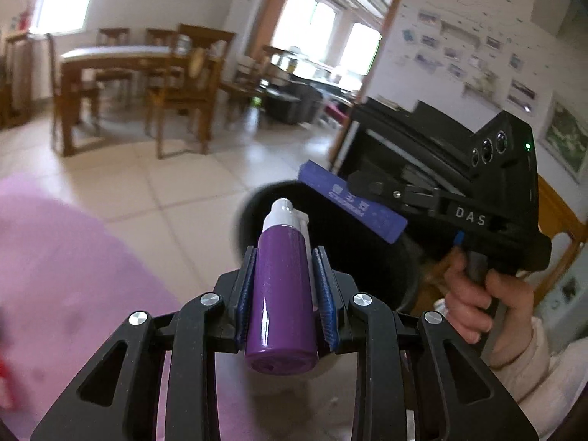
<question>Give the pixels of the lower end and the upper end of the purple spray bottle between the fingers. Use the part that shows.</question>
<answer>(278, 375) and (285, 197)</answer>
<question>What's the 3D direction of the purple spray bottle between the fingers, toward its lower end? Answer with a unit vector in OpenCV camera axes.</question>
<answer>(0.01, 0.60, -0.80)</answer>
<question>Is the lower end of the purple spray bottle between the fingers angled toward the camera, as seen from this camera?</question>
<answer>Yes</answer>
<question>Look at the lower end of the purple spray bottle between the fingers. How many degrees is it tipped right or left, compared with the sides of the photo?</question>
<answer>2 degrees left</answer>
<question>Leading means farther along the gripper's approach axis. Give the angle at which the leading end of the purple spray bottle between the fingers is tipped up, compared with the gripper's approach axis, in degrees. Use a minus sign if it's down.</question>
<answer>16</answer>
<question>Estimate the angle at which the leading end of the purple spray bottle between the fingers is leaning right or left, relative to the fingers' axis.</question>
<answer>2 degrees right</answer>
